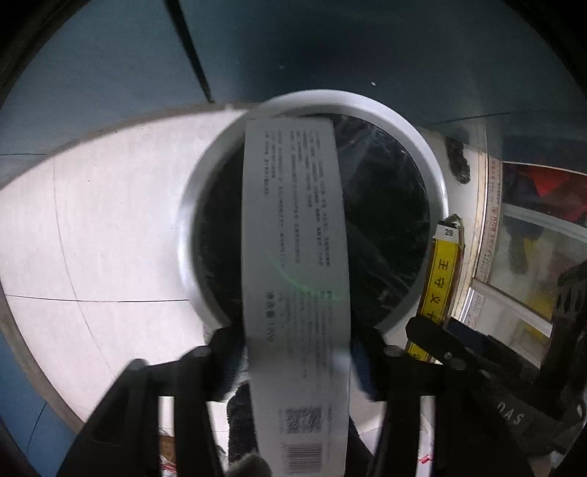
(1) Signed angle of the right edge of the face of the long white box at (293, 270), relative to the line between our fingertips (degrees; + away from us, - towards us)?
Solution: 3
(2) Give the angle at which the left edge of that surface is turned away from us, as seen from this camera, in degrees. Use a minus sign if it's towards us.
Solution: -3
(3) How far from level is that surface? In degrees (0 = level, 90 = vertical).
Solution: 24 degrees
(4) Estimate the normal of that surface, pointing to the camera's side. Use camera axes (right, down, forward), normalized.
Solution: [0.05, -0.17, -0.98]
